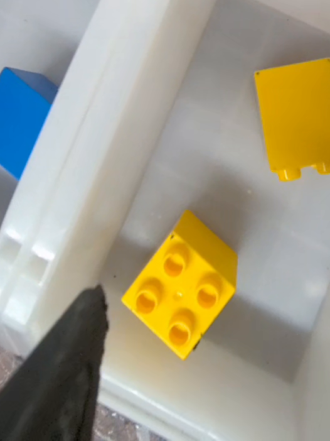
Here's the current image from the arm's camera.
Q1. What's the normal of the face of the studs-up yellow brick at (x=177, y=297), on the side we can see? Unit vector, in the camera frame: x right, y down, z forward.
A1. (-0.17, 0.18, -0.97)

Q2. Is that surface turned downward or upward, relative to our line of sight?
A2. downward

